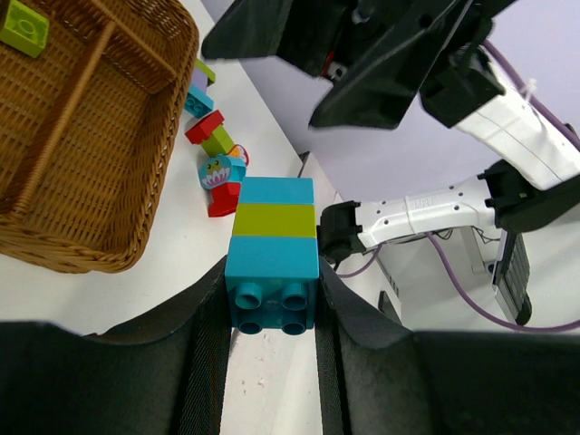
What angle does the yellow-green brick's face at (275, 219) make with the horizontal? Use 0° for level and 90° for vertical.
58 deg

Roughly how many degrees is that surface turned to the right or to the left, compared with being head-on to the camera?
0 deg

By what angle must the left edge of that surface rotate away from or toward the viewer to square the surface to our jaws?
turn it 1 deg away from the viewer

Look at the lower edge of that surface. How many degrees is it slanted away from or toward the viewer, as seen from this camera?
48 deg toward the viewer

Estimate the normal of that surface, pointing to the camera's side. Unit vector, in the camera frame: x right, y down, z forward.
x=0.02, y=-0.75, z=-0.66

